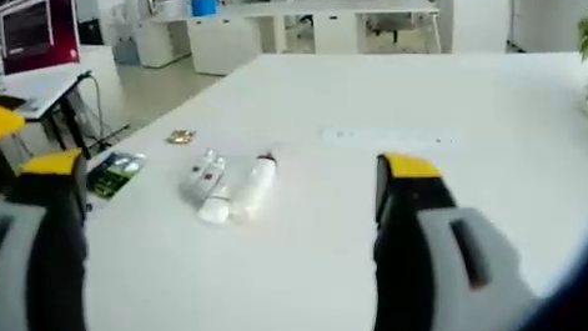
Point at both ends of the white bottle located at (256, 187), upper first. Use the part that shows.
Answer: (273, 154) and (238, 219)
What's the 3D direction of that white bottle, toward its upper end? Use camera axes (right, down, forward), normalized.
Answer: (0.25, -0.71, 0.66)
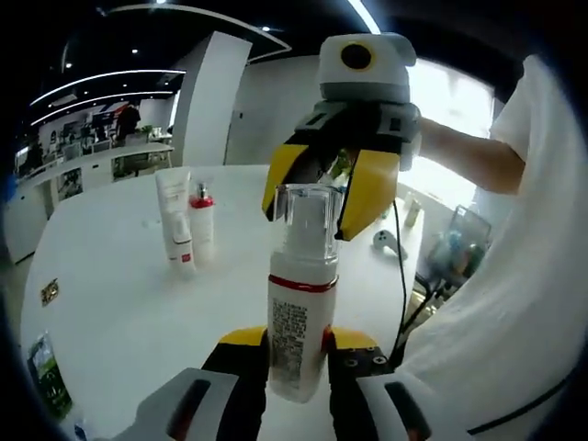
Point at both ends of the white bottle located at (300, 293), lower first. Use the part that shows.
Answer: (294, 401) and (306, 184)
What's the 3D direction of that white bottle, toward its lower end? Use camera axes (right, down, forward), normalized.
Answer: (-0.05, 1.00, -0.05)
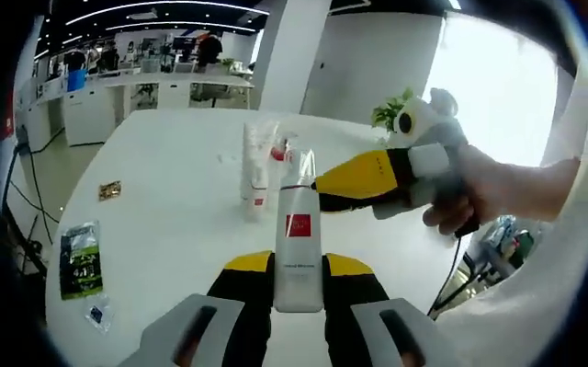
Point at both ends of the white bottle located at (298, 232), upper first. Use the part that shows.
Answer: (298, 150) and (298, 312)
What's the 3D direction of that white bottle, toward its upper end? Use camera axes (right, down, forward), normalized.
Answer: (0.02, -0.79, 0.61)
